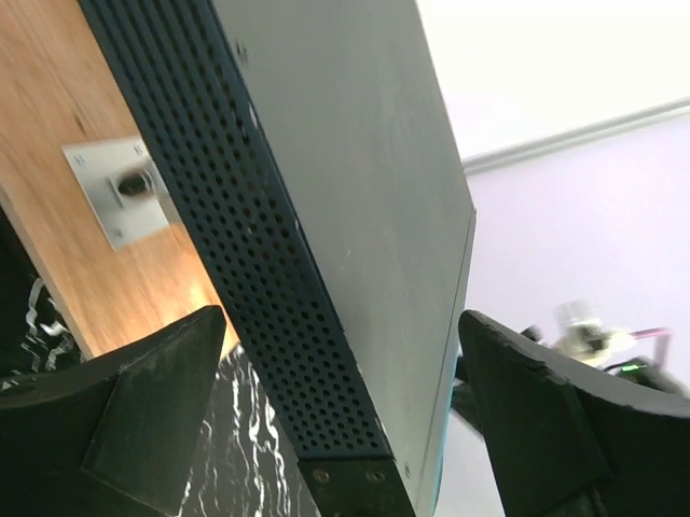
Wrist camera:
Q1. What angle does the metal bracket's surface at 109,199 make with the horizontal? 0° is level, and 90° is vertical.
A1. 3°

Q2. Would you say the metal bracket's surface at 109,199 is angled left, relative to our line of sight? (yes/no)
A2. no

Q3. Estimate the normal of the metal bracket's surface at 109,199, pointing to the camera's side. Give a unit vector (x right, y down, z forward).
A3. x=0.90, y=-0.23, z=-0.37

